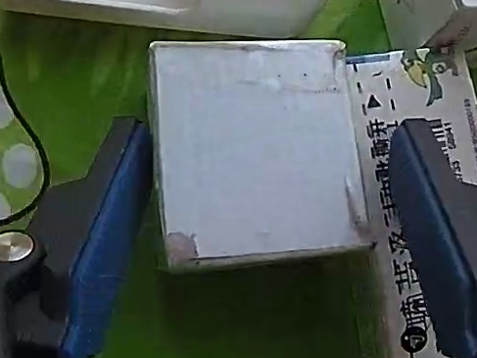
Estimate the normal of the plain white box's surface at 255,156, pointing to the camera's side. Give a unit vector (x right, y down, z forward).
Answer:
x=0.17, y=-0.23, z=-0.96
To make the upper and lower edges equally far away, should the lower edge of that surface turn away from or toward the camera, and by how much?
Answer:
turn it away from the camera by 15°
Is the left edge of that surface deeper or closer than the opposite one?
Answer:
closer
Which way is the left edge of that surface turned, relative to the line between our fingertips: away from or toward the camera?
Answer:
toward
